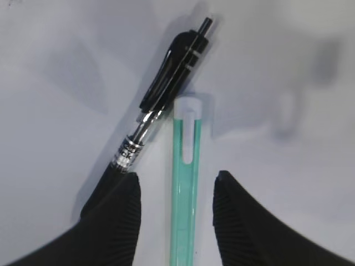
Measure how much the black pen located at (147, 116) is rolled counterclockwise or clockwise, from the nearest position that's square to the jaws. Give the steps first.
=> Ends: upper (207, 16); lower (86, 219)
Axis, lower to upper (right, down, forward): (0.52, -0.82, -0.24)
Fingers: (-0.02, -0.45, 0.89)
Result: clockwise by 32 degrees
